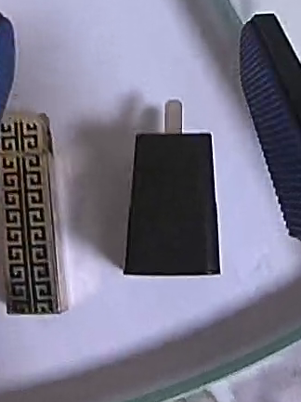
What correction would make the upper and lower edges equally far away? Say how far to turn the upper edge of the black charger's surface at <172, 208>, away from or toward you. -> Turn it 8 degrees toward me
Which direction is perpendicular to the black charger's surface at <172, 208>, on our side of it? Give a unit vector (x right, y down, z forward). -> x=-0.03, y=-0.15, z=-0.99
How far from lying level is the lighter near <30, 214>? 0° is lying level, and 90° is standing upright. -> 0 degrees
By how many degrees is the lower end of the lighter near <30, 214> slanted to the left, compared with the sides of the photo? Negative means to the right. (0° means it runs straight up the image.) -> -5
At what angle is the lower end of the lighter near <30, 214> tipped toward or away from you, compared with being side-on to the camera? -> 5 degrees toward me
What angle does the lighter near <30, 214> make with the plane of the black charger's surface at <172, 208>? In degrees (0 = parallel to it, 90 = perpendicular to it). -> 4 degrees
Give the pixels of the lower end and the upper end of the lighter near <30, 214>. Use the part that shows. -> <40, 314> and <24, 112>
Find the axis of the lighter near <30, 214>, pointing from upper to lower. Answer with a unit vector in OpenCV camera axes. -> x=0.13, y=0.99, z=-0.09
